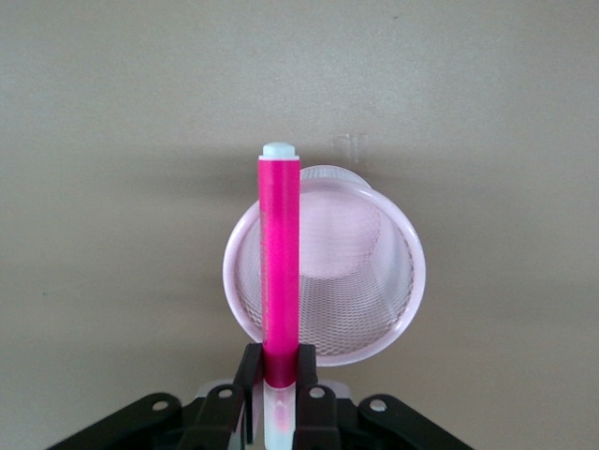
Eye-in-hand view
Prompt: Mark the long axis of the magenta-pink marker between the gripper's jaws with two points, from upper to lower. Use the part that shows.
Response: (280, 142) and (279, 449)

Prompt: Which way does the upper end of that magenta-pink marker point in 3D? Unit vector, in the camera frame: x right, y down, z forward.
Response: x=0.02, y=-0.97, z=-0.24

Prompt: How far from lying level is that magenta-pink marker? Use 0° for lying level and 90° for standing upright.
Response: 1 deg

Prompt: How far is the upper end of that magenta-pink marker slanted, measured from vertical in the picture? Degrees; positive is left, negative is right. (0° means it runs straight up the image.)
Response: 0

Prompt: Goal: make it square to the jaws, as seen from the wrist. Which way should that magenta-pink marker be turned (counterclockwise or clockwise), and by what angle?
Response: turn it 2 deg counterclockwise

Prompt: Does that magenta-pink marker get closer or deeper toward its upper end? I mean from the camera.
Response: closer

